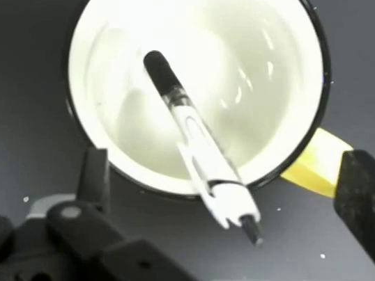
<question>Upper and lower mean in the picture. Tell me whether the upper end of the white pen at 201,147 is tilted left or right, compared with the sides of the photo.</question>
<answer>left</answer>
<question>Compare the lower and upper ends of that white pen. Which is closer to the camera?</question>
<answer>lower</answer>
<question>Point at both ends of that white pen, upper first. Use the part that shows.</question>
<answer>151,51 and 253,247</answer>
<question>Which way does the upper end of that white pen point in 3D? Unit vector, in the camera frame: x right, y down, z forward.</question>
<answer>[-0.28, -0.58, 0.76]</answer>
